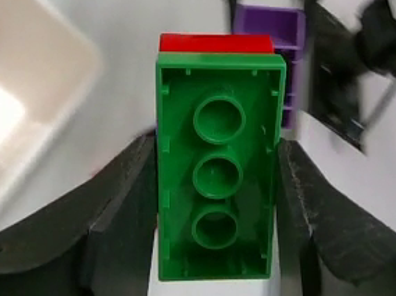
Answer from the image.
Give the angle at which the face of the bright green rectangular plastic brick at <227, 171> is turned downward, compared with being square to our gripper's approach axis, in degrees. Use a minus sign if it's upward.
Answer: -33
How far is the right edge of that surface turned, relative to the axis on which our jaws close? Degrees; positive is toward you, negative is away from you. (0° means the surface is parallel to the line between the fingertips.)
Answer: -4
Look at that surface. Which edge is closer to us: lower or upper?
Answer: Upper.
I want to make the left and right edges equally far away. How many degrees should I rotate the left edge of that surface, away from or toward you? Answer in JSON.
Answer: {"turn": "away", "degrees": 3}
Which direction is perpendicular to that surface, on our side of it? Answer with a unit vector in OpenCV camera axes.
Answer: (-0.01, 0.40, -0.92)
